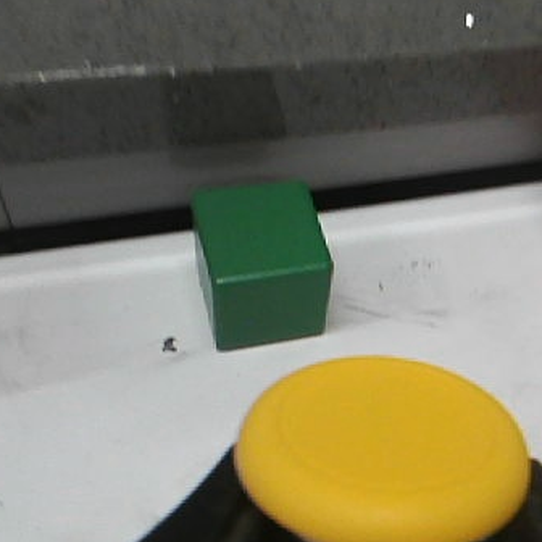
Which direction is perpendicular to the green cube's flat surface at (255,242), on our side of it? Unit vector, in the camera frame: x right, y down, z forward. (0.02, -0.58, -0.81)
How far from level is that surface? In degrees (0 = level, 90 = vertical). 3 degrees.
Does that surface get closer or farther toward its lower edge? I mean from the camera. Closer.
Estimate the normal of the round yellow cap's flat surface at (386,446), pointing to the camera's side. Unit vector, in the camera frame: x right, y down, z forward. (0.02, -0.89, -0.46)
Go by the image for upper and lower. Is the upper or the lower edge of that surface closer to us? Lower.
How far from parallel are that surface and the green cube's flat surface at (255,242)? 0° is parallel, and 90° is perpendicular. 27 degrees.
